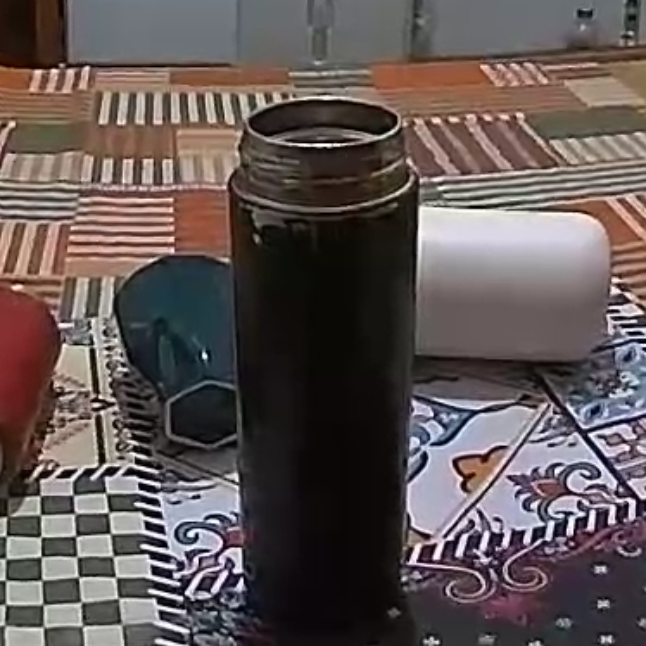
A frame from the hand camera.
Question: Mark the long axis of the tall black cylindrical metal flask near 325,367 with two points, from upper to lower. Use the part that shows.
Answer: 326,97 and 322,632

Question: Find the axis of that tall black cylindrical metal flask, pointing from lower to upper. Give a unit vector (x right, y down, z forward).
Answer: x=0.00, y=-0.88, z=-0.47

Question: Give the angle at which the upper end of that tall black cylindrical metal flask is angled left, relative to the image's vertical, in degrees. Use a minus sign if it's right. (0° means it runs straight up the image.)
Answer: 0

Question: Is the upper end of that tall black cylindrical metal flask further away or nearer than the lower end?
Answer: Nearer

